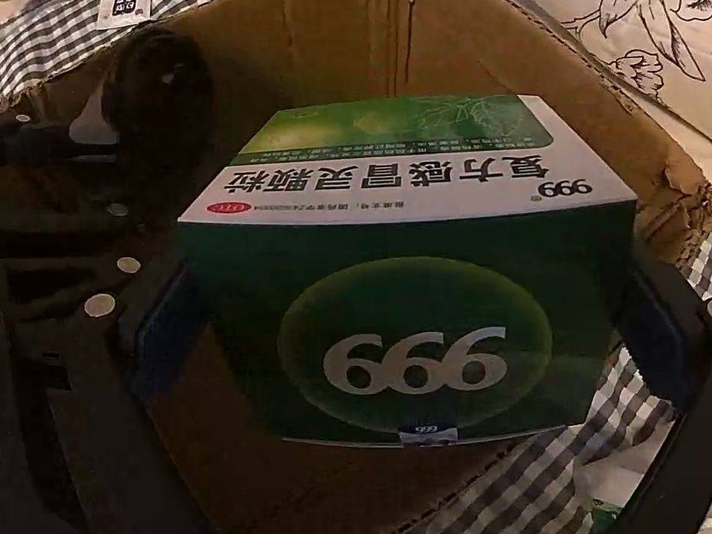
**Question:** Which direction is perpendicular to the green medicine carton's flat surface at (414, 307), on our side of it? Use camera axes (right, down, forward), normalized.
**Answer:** (-0.11, 0.56, -0.82)

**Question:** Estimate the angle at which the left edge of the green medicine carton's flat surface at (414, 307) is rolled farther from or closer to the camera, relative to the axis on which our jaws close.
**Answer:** 0°

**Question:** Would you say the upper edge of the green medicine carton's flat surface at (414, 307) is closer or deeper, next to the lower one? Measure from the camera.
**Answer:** Closer

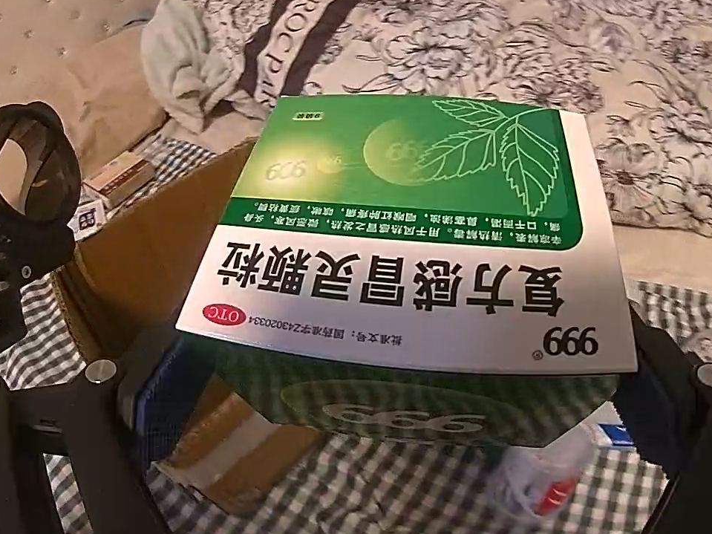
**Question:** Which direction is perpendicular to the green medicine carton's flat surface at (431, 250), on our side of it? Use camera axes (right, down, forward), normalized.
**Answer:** (-0.09, -0.50, -0.86)

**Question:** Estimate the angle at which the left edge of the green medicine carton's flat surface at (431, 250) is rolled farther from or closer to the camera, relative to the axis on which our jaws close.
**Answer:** 0°

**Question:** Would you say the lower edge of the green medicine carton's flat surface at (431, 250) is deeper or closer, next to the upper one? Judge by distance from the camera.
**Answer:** Closer

